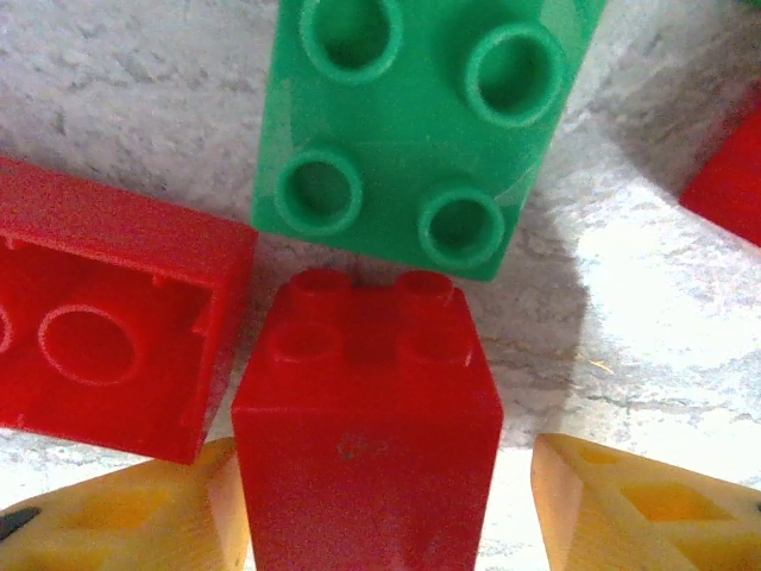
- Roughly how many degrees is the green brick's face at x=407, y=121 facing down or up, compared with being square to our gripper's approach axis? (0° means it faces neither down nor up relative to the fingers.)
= Down by 1 deg.
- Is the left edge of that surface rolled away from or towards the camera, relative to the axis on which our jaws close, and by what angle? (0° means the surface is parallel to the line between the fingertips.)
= Towards by 1 deg.
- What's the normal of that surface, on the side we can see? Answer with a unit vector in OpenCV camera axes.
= [-0.01, 0.45, -0.89]
